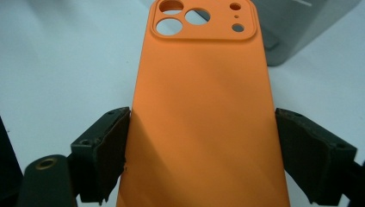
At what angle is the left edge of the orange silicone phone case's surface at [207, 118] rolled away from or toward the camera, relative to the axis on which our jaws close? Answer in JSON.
{"direction": "away", "degrees": 3}
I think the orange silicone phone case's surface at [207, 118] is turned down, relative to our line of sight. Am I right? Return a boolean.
False
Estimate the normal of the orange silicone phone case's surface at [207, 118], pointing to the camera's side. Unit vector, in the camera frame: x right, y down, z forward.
[-0.05, -0.41, -0.91]
